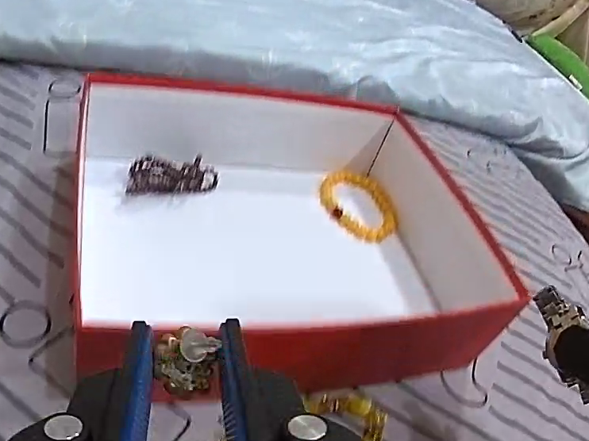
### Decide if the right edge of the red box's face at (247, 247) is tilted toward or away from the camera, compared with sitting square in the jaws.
away

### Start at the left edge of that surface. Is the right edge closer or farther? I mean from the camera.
farther

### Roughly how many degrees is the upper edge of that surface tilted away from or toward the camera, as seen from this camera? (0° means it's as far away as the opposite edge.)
43 degrees away

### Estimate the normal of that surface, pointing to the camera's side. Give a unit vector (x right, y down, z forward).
[0.33, -0.70, -0.64]

